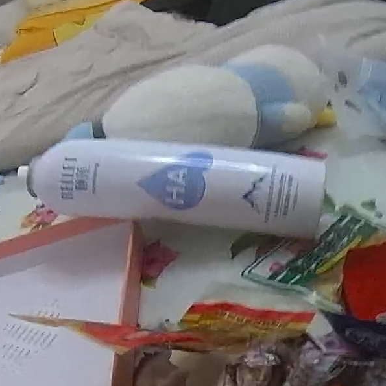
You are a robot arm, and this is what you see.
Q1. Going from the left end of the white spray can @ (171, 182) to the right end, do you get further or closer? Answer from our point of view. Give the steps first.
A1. Ends: right (322, 203); left (19, 175)
Axis, left to right (right, down, forward): [0.98, 0.12, -0.17]
Result: closer

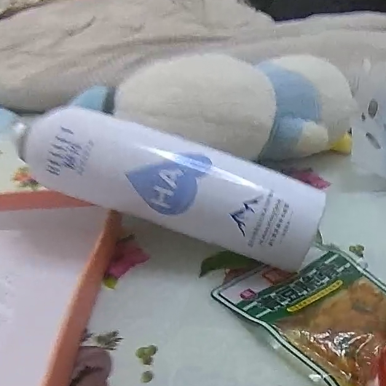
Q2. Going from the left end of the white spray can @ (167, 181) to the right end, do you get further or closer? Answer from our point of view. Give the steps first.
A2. Ends: right (315, 237); left (22, 135)
Axis, left to right (right, down, forward): [0.92, 0.36, -0.16]
Result: closer

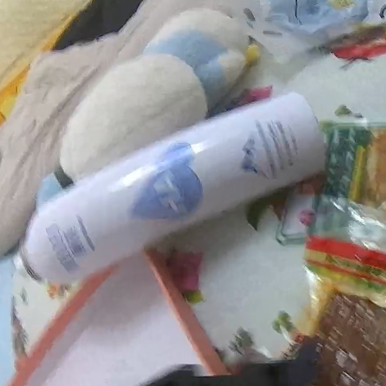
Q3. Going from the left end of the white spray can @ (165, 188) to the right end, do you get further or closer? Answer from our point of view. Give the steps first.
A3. Ends: right (319, 126); left (24, 268)
Axis, left to right (right, down, forward): [0.92, -0.39, -0.08]
Result: closer

